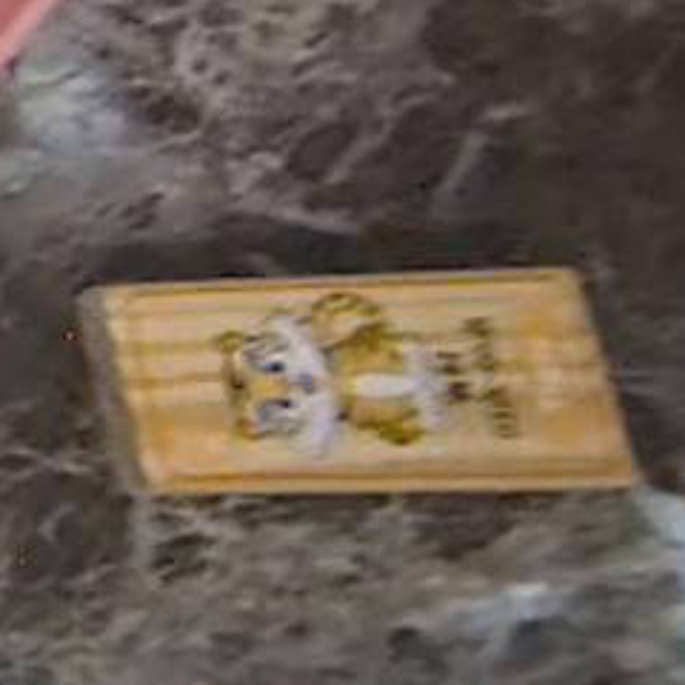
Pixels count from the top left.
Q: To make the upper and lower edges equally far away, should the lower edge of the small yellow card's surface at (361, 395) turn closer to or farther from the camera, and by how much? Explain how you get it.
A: Normal (right, down, forward): [0.33, -0.11, -0.94]
Result: turn it farther from the camera by 5°
